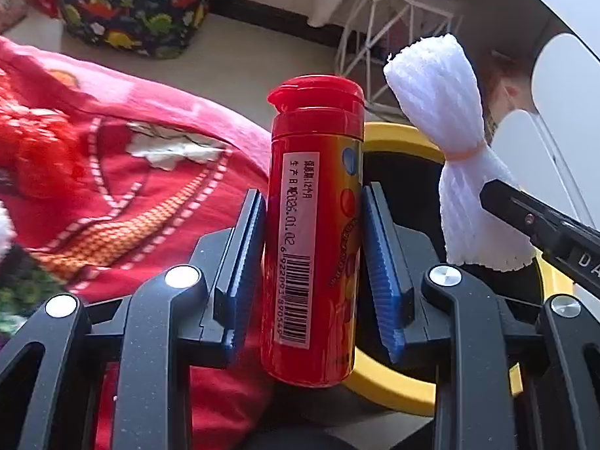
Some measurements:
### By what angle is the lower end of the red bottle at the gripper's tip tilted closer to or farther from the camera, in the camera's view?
Farther by 2°.

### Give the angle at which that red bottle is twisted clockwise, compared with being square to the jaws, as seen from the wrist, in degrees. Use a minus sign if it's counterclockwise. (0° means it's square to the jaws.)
3

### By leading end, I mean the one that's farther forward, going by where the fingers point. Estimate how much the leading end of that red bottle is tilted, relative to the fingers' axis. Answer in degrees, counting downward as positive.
-59

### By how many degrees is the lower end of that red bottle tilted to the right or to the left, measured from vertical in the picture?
Left by 3°.

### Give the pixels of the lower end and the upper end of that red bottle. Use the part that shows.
(304, 388) and (320, 74)

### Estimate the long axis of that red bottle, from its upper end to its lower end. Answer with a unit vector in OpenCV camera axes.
(-0.05, 1.00, 0.02)

